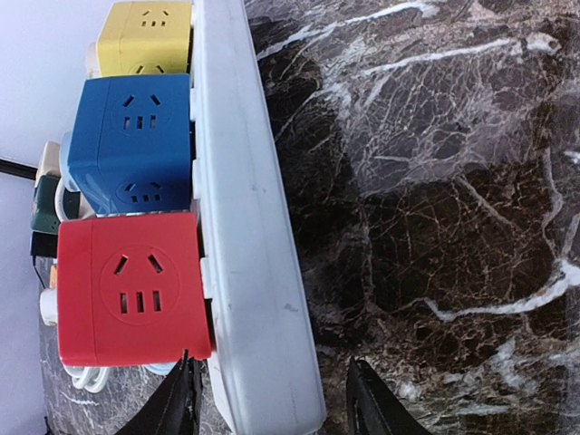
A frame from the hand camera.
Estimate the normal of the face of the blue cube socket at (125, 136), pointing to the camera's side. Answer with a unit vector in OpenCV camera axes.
[0.31, -0.32, -0.89]
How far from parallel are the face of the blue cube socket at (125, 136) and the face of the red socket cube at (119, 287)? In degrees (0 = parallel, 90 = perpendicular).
4 deg.
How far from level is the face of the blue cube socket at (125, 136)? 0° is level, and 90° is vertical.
55 deg.
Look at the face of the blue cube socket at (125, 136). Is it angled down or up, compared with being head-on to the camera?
Up.
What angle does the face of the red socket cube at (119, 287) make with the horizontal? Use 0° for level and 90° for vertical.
56 deg.
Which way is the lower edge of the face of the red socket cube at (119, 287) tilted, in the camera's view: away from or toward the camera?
Toward.
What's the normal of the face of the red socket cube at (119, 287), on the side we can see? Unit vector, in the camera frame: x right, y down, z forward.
[0.31, -0.39, -0.87]
